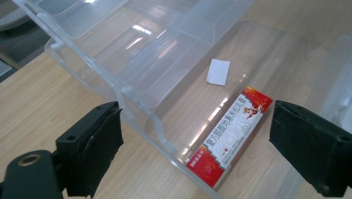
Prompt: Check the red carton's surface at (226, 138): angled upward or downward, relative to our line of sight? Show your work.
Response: Normal (right, down, forward): (-0.11, -0.47, -0.88)
Result: Up

